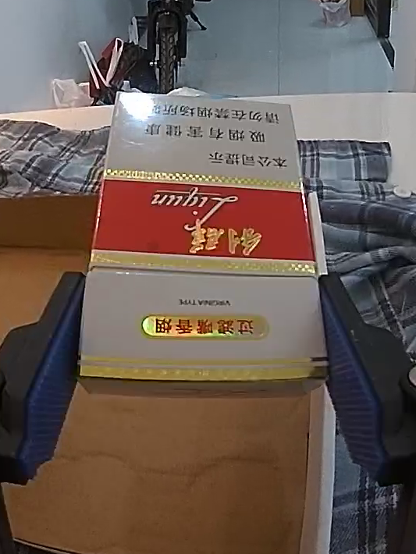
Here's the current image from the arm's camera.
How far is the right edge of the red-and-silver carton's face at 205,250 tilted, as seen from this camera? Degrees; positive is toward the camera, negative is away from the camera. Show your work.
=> Normal (right, down, forward): x=0.11, y=-0.42, z=-0.90
Result: -7
